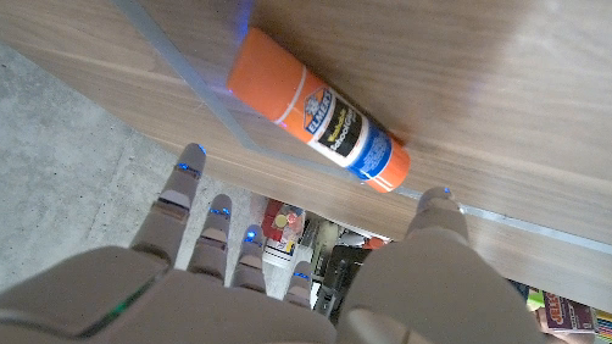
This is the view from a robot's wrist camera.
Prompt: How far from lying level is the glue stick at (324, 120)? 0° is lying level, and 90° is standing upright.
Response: 2 degrees

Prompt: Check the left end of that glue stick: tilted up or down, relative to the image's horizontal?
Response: up

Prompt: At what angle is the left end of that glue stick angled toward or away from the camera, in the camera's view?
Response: 24 degrees toward the camera

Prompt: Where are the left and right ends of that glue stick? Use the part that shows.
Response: (237, 54) and (403, 179)

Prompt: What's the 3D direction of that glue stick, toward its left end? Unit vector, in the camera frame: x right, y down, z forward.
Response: [-0.80, -0.45, -0.39]

